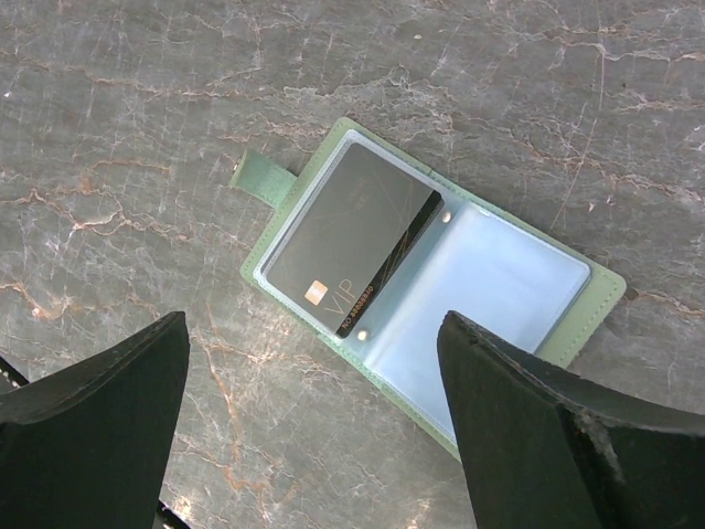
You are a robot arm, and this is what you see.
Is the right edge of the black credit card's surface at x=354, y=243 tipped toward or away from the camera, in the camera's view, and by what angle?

toward by 14°

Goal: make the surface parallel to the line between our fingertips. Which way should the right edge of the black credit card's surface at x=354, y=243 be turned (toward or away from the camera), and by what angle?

turn it away from the camera by 18°

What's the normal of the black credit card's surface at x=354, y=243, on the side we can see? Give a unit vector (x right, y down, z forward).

[-0.24, -0.06, -0.97]

